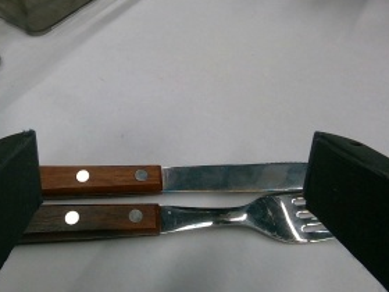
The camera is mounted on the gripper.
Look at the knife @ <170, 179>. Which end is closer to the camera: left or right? The left end.
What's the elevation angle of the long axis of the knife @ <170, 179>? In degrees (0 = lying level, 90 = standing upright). 3°.
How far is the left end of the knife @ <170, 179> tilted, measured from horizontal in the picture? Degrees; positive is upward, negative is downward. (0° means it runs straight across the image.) -1
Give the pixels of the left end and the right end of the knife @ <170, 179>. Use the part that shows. <40, 182> and <307, 176>
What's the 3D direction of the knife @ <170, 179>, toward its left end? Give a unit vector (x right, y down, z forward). (-0.96, 0.01, -0.27)
